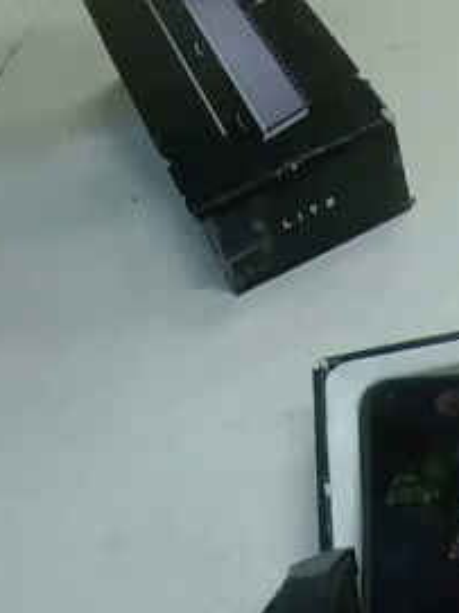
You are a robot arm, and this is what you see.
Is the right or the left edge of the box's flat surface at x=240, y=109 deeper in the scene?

The left edge.

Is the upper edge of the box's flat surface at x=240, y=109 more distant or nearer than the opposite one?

More distant.

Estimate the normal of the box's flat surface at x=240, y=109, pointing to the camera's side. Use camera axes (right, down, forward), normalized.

[-0.39, -0.63, -0.67]

